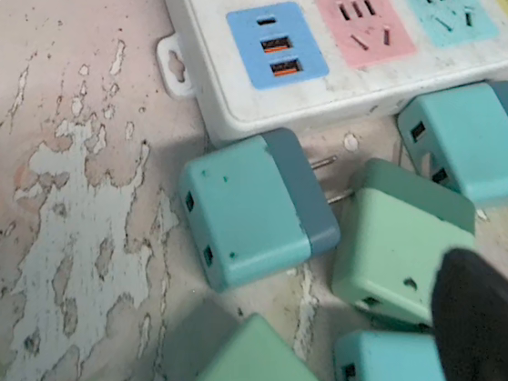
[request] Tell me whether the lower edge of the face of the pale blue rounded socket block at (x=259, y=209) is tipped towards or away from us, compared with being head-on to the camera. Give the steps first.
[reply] Normal (right, down, forward): x=0.24, y=-0.31, z=-0.92
Result: Towards
